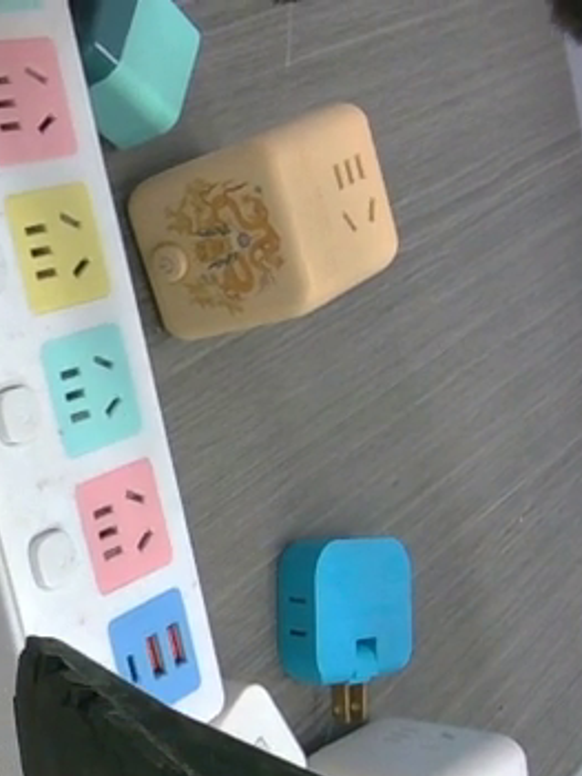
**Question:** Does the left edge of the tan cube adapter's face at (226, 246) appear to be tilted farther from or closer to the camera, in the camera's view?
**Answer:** Farther.

